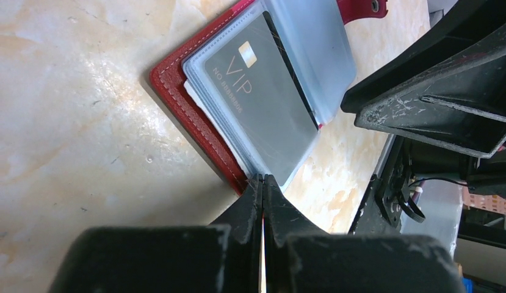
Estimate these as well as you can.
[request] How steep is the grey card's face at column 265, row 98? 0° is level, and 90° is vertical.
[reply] 2 deg
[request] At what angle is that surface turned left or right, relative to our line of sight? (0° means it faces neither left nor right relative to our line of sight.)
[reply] 47 deg right
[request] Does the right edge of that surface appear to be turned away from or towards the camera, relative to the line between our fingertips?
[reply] away from the camera
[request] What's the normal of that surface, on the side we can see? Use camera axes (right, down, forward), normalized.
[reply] [0.69, 0.06, -0.72]
